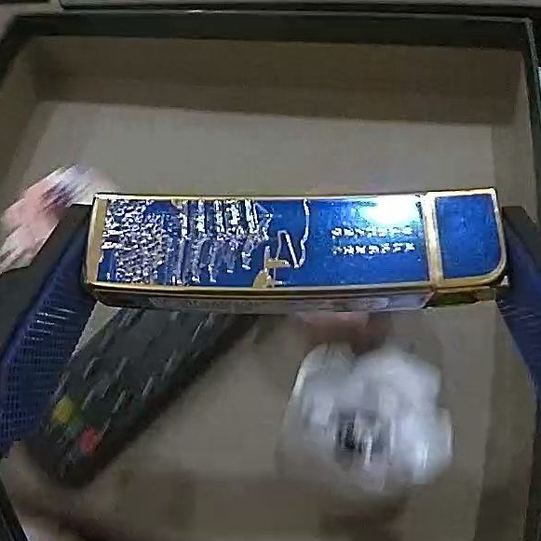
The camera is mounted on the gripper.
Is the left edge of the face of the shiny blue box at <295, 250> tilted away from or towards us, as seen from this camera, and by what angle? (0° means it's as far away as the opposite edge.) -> 3 deg away.
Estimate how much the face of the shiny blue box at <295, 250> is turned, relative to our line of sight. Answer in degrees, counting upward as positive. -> 24
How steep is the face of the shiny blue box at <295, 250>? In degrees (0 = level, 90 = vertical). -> 6 deg.
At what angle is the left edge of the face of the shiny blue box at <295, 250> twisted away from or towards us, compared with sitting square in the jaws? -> 3 deg away.
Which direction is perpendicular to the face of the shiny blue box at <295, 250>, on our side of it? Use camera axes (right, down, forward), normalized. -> x=-0.08, y=-0.38, z=-0.92
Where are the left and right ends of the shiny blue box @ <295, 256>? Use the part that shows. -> <86, 250> and <504, 245>
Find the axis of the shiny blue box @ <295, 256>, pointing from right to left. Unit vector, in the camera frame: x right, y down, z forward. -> x=-1.00, y=0.00, z=0.08
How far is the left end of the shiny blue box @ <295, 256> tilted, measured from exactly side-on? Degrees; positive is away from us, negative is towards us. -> 2
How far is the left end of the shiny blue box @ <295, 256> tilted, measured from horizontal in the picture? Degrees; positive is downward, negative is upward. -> 1
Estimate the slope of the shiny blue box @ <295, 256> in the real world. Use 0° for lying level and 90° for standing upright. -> 6 deg.
